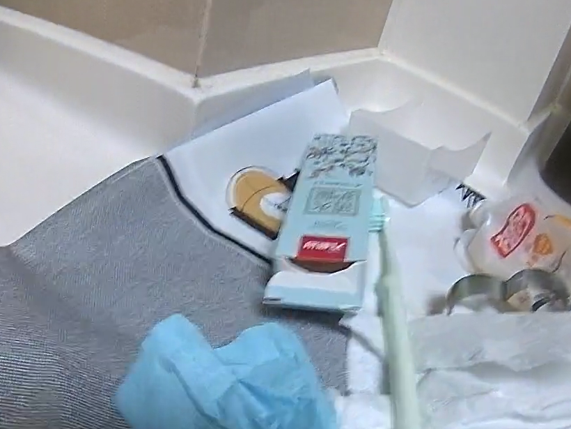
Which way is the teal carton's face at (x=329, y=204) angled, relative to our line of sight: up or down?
Up
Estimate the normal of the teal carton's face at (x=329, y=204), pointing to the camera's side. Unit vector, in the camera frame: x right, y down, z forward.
(-0.02, -0.85, -0.53)
